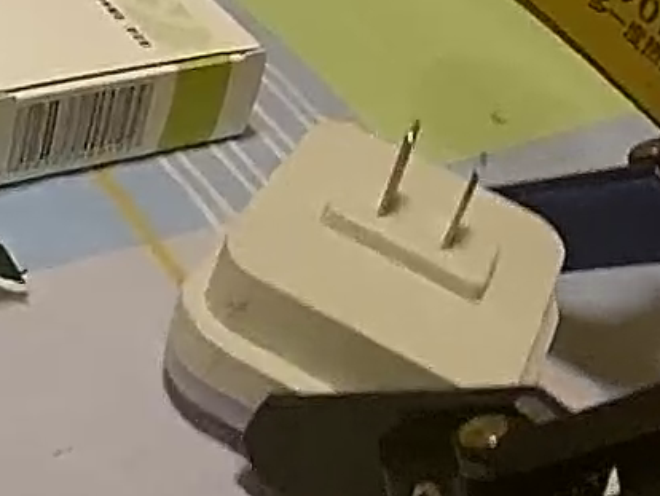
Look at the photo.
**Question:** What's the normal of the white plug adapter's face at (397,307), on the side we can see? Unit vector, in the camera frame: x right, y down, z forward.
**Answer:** (0.27, -0.72, -0.64)

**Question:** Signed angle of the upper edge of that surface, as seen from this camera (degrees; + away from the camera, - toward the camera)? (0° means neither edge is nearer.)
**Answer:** 46

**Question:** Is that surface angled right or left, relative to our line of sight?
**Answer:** right

